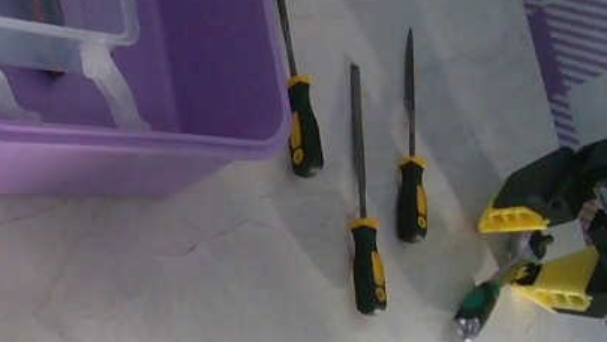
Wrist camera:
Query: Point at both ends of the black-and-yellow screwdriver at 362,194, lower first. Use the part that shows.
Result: 371,314 and 352,64
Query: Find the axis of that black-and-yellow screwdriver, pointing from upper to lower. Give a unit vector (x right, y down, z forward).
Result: [0.07, 0.83, -0.56]
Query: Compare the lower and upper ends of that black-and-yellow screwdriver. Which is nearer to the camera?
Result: the lower end
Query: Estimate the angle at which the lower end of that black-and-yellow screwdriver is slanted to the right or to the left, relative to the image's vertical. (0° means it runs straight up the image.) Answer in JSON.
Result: {"direction": "right", "degrees": 4}
